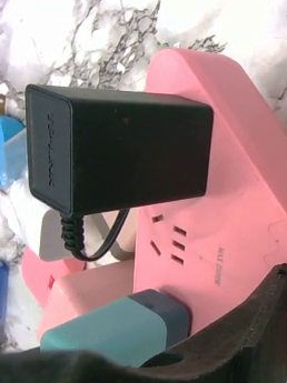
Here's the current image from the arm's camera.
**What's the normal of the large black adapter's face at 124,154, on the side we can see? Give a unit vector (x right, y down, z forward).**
[0.54, 0.27, -0.80]

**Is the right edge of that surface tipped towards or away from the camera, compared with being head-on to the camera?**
Away from the camera

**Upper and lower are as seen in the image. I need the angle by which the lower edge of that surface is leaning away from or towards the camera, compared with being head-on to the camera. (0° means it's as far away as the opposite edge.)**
Away from the camera by 15 deg

